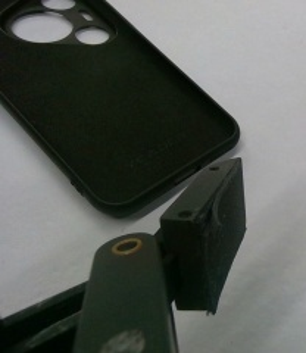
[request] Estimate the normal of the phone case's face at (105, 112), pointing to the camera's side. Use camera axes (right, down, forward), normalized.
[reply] [-0.15, -0.53, -0.83]
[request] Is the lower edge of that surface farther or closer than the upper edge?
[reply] closer
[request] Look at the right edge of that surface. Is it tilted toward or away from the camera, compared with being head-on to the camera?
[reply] toward
